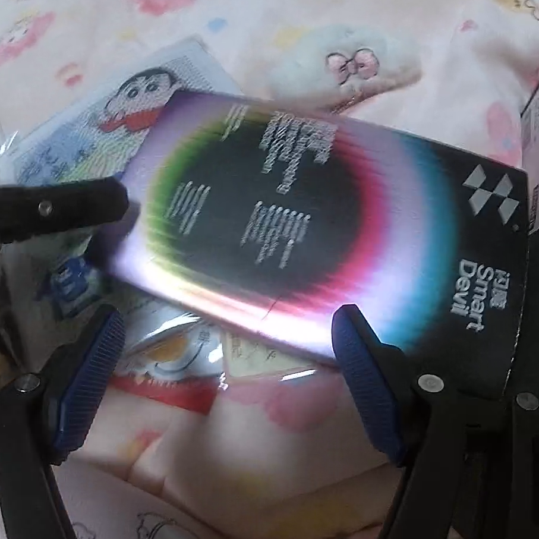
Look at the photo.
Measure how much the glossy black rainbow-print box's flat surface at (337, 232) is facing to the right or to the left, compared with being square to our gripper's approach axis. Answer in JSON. {"direction": "left", "degrees": 18}
